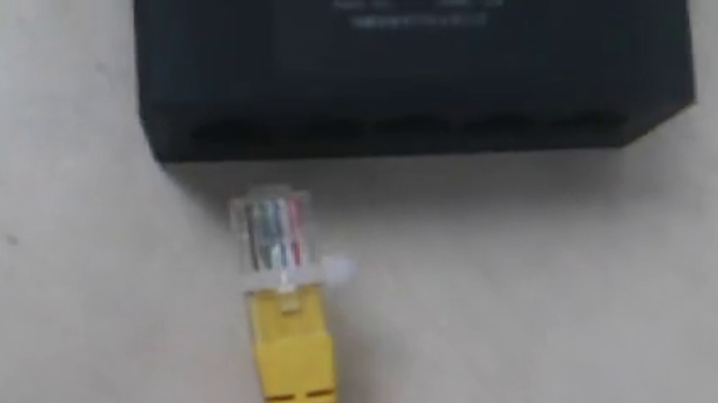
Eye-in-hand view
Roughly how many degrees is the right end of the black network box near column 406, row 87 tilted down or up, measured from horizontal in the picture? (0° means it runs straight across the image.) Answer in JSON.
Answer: {"direction": "up", "degrees": 1}
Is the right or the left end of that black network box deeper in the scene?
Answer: The right end
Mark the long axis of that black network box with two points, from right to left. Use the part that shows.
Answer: column 696, row 83 and column 139, row 88
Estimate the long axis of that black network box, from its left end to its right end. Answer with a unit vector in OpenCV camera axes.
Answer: x=0.99, y=-0.01, z=0.17
